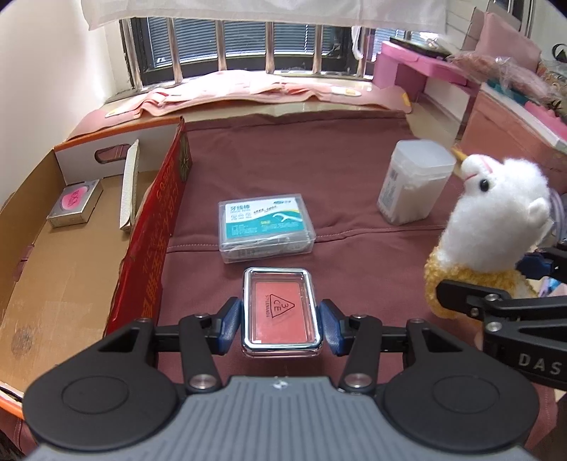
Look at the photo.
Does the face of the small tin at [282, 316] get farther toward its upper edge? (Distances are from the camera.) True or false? True
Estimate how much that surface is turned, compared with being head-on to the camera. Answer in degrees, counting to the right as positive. 2
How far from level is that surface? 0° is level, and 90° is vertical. 11 degrees
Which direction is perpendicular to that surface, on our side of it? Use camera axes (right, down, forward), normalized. x=0.03, y=-0.80, z=-0.59
